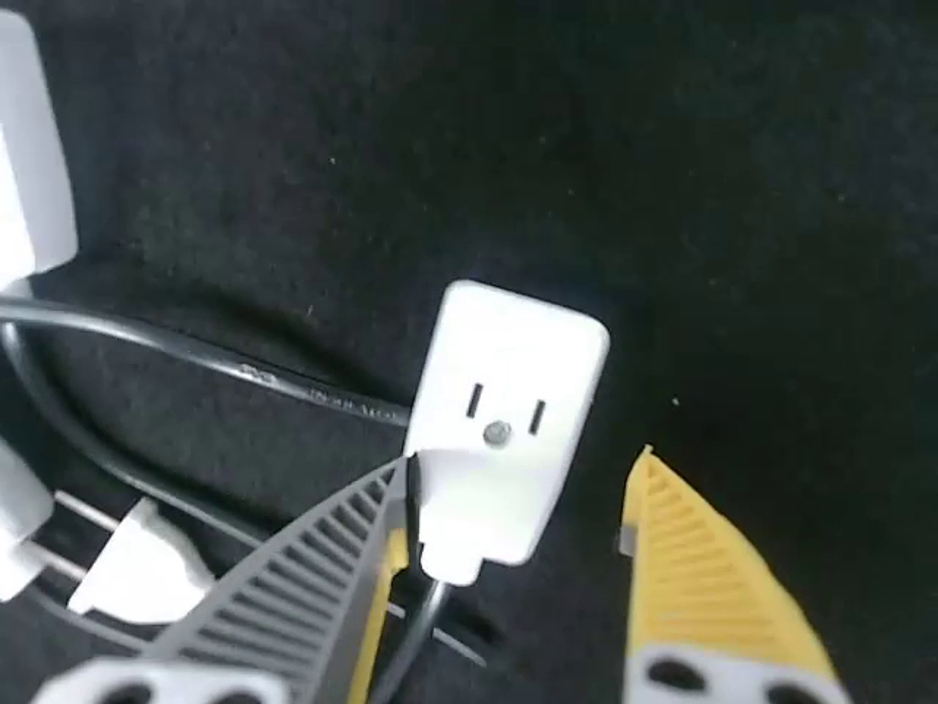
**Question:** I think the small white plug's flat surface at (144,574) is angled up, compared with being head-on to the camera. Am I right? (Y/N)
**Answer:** N

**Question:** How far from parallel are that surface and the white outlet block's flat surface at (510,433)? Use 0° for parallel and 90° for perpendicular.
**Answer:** 5 deg

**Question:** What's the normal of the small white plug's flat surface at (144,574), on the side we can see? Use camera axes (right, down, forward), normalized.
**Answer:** [-0.03, 0.17, -0.99]

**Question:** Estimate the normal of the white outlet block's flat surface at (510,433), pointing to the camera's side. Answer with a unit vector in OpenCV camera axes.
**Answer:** [-0.07, 0.23, -0.97]

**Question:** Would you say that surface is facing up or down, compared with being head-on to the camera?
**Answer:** Down

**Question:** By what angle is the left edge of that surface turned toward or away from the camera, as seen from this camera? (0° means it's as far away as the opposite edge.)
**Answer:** Away from the camera by 1 deg

